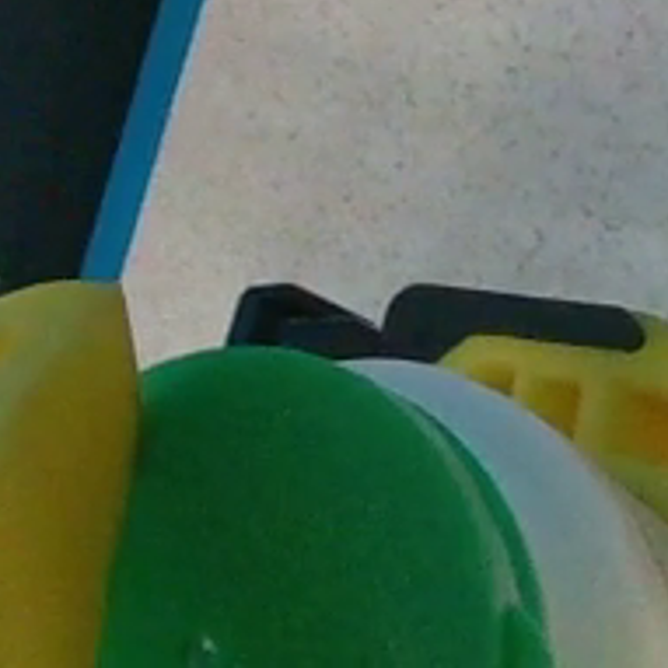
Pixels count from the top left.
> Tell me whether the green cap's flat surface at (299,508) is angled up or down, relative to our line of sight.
Up
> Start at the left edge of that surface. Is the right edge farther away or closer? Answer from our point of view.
Closer
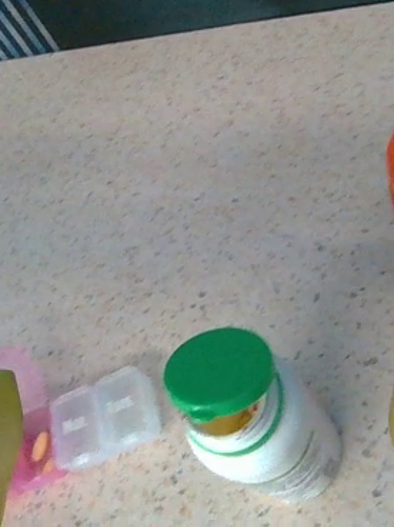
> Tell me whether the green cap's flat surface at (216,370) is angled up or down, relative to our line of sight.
Up
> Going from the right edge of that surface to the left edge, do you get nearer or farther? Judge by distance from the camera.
Farther
